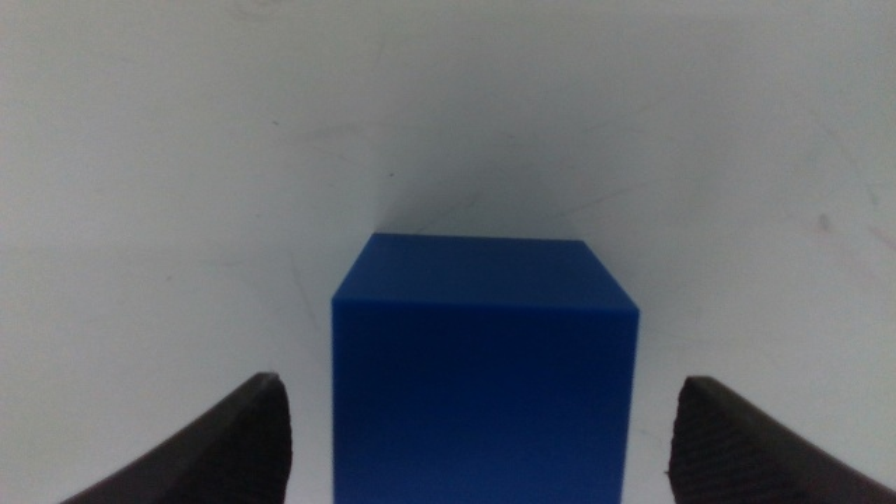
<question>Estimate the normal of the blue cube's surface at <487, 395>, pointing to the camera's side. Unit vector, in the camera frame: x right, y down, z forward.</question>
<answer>x=0.03, y=0.18, z=-0.98</answer>
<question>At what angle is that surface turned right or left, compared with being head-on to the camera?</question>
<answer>6° right</answer>
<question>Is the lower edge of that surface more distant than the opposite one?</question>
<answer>yep</answer>
